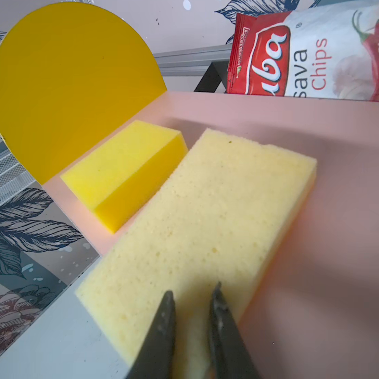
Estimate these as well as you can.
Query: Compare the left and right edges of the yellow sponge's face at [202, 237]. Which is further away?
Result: Left.
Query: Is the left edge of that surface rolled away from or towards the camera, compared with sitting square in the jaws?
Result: Away.
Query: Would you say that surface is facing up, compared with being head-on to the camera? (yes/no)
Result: Yes.
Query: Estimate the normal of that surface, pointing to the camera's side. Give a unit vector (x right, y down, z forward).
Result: (-0.27, -0.59, -0.76)
